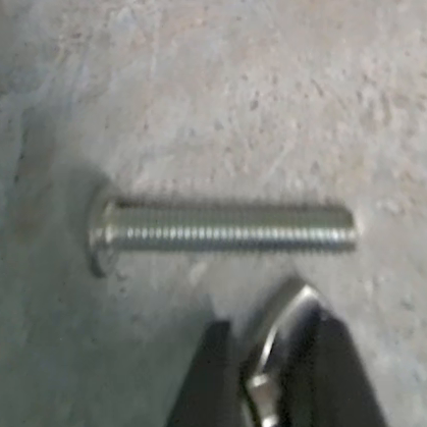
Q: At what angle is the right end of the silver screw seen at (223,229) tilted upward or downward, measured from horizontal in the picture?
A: Down by 1°
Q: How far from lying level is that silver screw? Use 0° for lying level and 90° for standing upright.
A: 1°
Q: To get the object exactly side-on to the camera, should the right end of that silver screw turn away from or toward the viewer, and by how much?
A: Turn it away from the viewer by 16°
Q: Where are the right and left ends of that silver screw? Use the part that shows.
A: (357,231) and (87,226)
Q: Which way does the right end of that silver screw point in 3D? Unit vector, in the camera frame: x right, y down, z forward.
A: [0.96, 0.02, -0.28]
